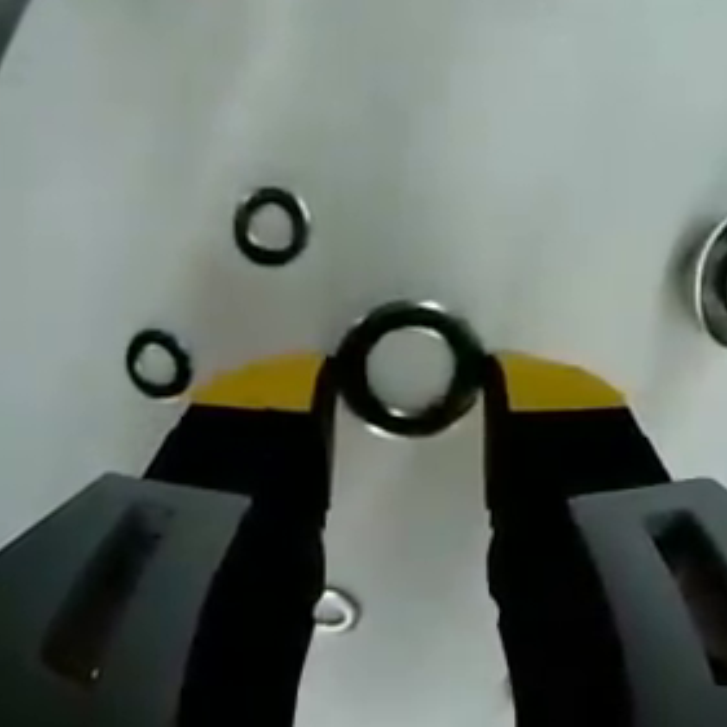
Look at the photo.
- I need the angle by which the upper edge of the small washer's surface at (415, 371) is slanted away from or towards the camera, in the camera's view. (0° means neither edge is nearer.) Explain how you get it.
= Normal (right, down, forward): [-0.05, 0.24, -0.97]
Result: 14 degrees towards
